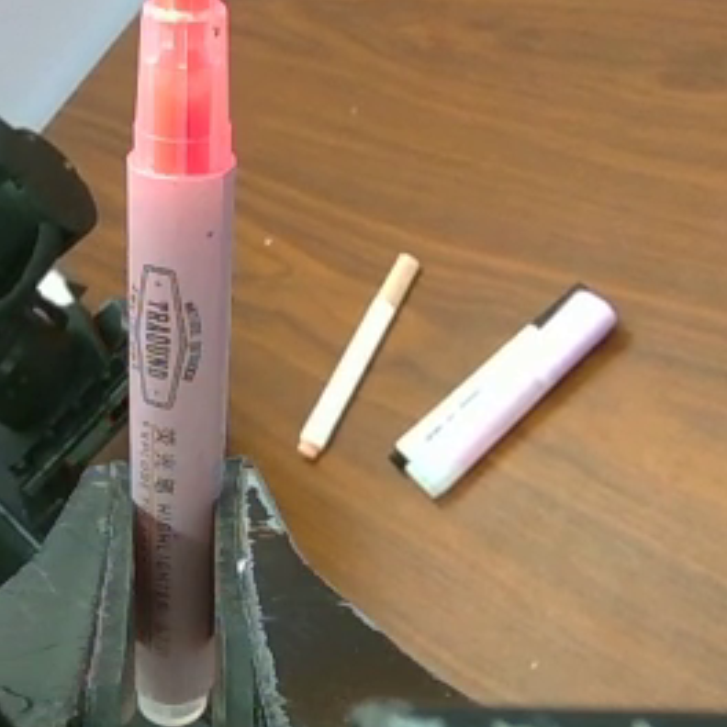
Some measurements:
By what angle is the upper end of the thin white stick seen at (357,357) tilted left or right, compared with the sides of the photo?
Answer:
28° right
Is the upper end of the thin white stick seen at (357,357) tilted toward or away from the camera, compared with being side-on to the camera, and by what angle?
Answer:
19° away from the camera
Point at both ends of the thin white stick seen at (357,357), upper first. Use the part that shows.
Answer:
(411,256) and (303,456)
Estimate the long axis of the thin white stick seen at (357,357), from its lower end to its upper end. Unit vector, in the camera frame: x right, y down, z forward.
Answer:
x=0.44, y=-0.84, z=0.32
